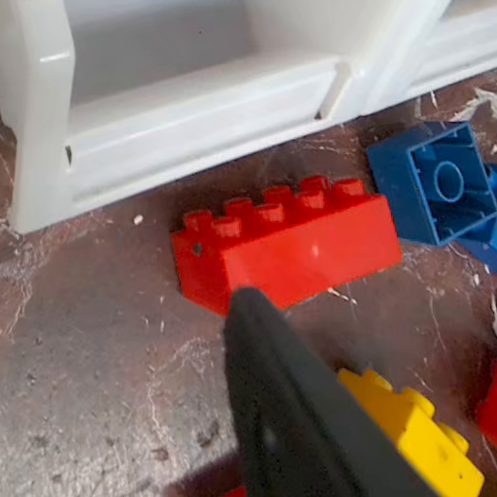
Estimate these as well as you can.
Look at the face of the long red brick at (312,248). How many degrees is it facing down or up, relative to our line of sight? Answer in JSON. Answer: {"direction": "down", "degrees": 9}
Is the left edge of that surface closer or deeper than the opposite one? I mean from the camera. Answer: closer
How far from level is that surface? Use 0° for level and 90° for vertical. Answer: 0 degrees
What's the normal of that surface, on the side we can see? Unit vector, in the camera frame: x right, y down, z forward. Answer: x=0.57, y=0.13, z=-0.81
